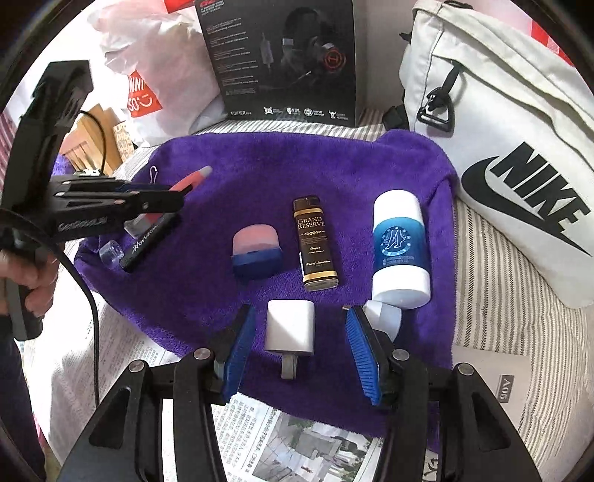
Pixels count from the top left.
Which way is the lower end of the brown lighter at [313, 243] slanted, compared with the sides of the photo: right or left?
right
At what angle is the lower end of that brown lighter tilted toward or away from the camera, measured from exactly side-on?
toward the camera by 35°
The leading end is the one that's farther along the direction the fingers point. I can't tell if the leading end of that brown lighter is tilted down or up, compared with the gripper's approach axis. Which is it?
up
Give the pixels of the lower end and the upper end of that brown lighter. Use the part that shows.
[323, 290] and [303, 196]
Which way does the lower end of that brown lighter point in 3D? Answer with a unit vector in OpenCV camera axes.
[0.13, 0.81, -0.58]
